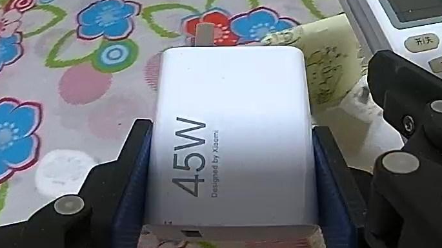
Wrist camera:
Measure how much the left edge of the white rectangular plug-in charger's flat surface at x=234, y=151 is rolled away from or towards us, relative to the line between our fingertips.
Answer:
2 degrees away from us
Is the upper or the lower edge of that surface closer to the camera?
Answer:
the lower edge
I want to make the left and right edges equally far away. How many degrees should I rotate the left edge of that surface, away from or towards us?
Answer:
turn it 1 degree towards us
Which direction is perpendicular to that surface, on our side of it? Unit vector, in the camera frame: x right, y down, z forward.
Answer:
[-0.04, -0.40, -0.92]
